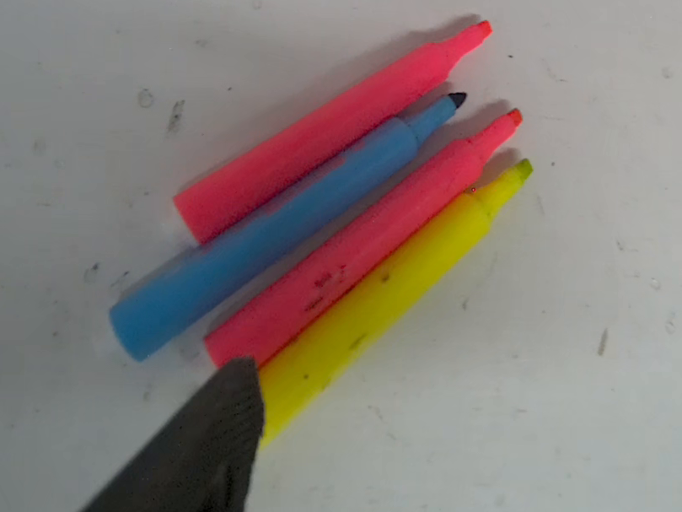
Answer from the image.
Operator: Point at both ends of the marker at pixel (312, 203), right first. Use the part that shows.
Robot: (465, 95) and (118, 339)
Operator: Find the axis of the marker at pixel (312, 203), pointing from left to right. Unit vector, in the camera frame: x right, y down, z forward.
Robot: x=0.81, y=-0.56, z=0.14
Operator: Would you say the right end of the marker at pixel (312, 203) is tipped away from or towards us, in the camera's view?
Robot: away
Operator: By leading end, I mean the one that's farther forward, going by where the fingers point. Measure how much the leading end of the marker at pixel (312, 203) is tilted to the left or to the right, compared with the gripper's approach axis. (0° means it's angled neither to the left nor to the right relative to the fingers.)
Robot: right by 50°
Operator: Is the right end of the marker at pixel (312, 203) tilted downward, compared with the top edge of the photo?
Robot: no
